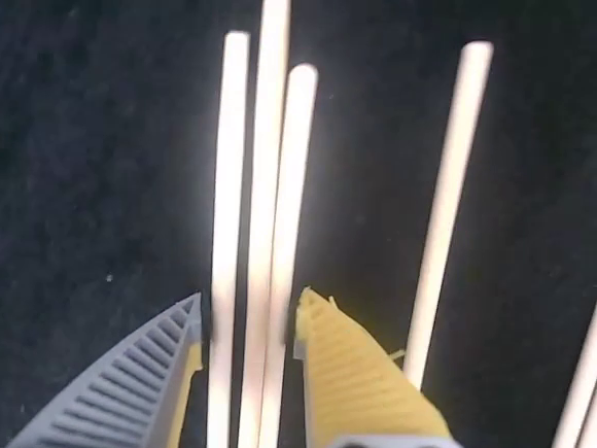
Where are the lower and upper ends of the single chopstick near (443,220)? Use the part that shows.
(410,386) and (478,41)
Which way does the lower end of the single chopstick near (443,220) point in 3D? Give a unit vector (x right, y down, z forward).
[-0.10, 0.97, 0.24]
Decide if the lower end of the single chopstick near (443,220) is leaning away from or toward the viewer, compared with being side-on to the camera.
away
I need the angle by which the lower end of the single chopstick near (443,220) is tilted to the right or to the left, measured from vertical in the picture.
left by 11°
